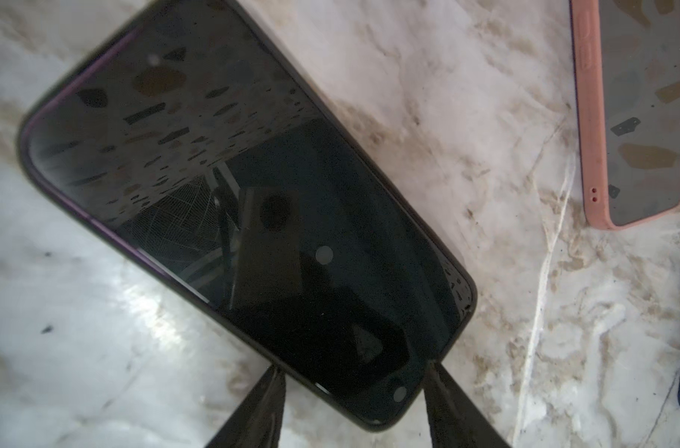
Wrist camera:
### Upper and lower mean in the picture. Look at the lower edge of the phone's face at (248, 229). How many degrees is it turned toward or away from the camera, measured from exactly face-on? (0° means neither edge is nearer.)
Away by 3°.

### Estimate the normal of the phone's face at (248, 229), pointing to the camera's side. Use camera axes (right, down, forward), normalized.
(0.22, 0.03, -0.97)

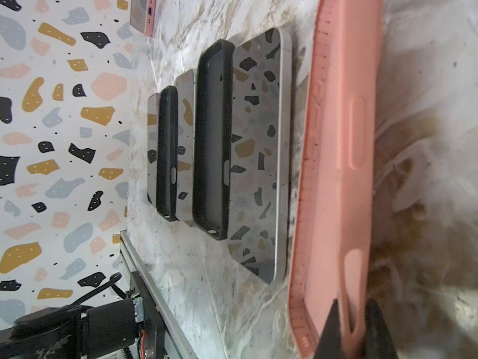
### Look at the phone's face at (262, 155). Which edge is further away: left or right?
Left.

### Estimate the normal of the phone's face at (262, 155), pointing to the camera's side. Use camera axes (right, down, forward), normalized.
(-0.84, 0.04, -0.54)

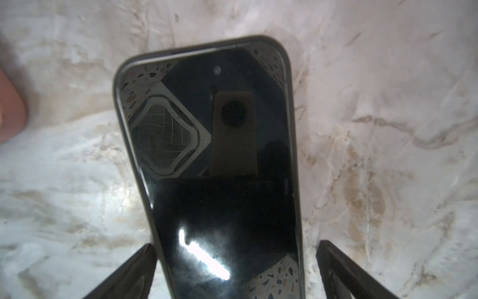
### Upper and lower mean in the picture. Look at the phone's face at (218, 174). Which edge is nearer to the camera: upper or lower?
Upper.

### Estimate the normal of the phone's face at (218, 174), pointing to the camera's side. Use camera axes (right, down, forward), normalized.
(0.04, 0.16, -0.99)

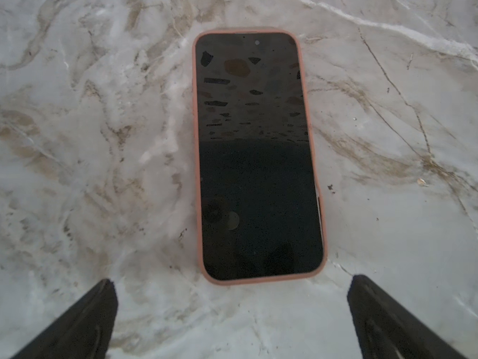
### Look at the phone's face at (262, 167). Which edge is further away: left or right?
Right.

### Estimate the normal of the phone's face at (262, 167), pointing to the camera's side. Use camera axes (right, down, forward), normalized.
(0.10, -0.14, -0.99)

